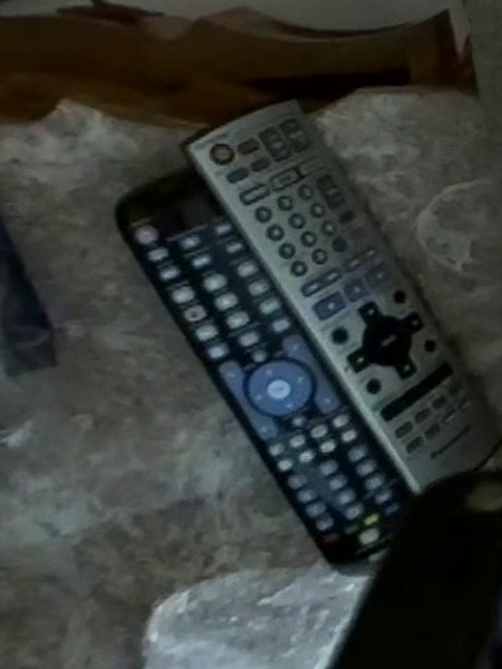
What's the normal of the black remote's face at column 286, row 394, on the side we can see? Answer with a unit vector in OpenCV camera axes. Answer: (-0.30, 0.36, -0.88)
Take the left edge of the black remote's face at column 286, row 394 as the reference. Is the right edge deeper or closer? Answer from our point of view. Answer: closer
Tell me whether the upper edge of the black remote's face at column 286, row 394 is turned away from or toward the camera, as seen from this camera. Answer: toward the camera
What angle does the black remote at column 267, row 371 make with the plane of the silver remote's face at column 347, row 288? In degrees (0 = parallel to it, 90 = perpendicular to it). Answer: 1°
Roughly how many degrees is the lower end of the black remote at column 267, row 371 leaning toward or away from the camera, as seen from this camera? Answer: 12° away from the camera
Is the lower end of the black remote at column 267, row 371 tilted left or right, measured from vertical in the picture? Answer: right
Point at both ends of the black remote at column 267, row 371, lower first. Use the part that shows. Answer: column 380, row 548 and column 148, row 184
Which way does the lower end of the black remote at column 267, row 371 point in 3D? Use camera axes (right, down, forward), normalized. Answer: (0.49, 0.86, 0.18)
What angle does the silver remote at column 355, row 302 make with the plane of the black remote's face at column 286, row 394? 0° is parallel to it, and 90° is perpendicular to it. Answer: 0°
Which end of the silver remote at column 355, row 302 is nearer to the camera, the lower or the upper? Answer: the upper end
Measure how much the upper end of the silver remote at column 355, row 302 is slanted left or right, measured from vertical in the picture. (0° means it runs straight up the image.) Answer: 32° left
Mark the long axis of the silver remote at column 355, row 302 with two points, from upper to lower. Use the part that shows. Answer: column 239, row 117 and column 463, row 475
